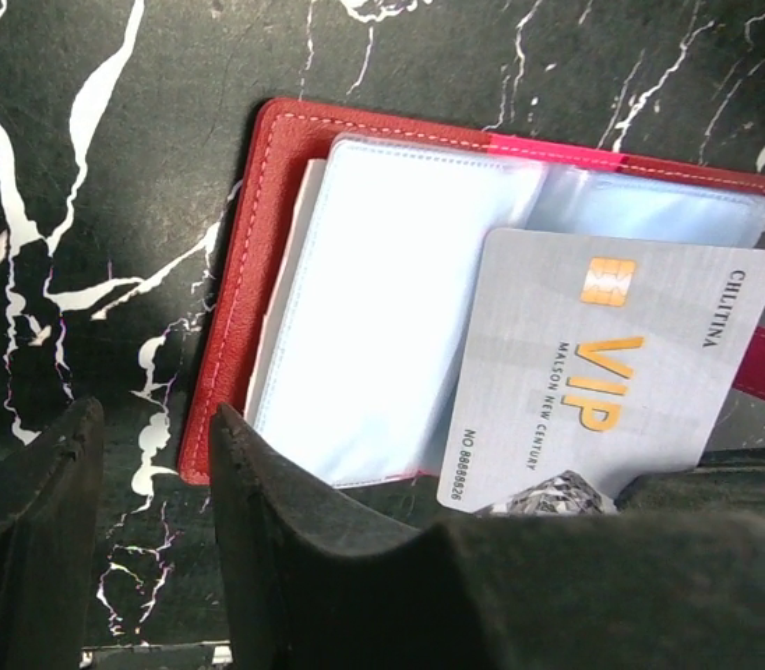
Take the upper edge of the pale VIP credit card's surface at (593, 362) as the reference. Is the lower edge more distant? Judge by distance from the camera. yes
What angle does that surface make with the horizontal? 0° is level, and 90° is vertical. 45°
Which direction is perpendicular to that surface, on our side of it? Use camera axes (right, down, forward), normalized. (-0.23, 0.38, -0.90)
